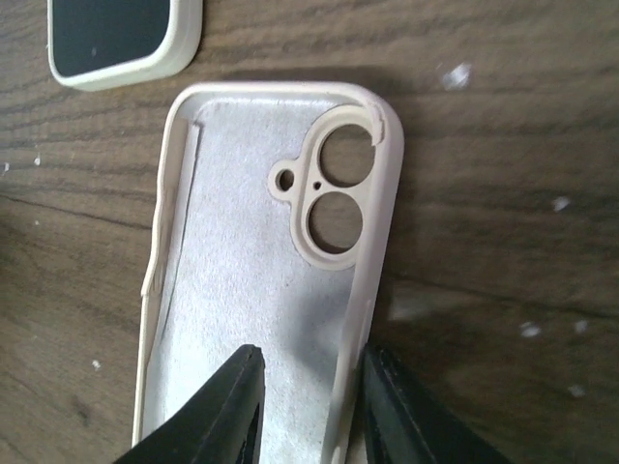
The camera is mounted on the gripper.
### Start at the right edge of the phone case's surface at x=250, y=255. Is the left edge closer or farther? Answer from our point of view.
farther

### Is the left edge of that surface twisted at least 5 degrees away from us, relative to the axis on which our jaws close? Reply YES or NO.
YES

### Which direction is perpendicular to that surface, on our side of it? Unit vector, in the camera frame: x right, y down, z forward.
[-0.49, 0.06, -0.87]

